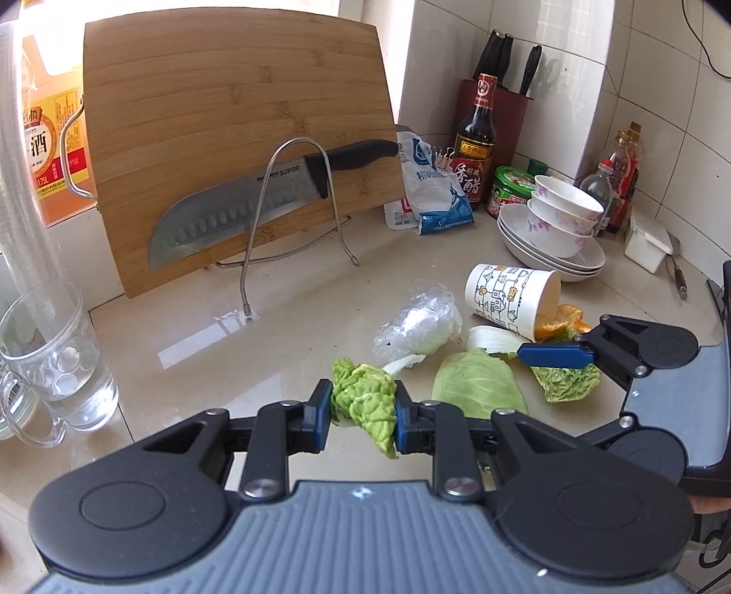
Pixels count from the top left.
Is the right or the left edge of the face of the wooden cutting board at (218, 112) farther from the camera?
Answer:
the right edge
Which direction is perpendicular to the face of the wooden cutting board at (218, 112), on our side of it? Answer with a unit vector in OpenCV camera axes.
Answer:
[0.70, 0.16, -0.69]
